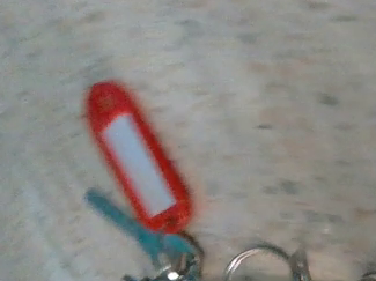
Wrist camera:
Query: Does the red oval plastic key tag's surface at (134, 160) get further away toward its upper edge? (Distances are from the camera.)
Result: No.
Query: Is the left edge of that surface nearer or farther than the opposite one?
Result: Farther.
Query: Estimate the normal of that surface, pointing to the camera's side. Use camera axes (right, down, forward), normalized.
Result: x=-0.72, y=0.26, z=-0.64
